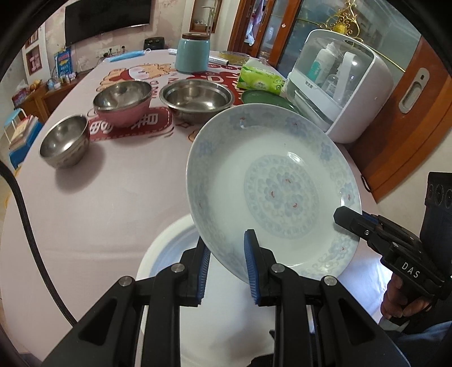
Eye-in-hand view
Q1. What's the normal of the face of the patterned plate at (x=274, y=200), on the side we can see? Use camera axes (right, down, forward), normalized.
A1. x=0.24, y=-0.38, z=-0.89

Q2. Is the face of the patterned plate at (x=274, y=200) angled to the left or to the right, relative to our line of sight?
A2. Right

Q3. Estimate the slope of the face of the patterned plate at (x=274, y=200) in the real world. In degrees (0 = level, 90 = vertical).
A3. 12°

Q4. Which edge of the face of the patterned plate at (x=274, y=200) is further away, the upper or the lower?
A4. Upper

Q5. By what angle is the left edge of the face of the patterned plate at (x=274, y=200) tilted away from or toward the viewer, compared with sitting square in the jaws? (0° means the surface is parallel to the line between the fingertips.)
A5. 13° toward

